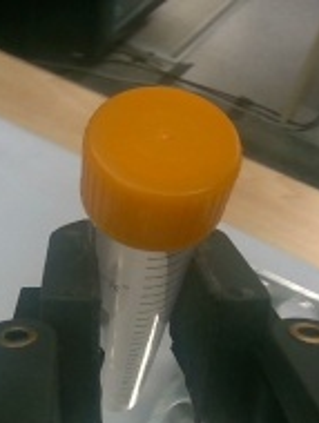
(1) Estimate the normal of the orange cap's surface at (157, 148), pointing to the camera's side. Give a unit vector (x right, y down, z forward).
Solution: [0.20, -0.50, -0.84]
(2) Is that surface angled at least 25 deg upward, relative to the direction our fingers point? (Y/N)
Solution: Y
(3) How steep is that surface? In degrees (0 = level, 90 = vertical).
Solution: 12 deg
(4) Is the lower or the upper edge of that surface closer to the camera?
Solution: Lower
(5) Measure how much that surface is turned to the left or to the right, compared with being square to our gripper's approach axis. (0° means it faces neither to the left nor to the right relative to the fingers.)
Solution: 7 deg right
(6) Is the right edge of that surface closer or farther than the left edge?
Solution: Farther
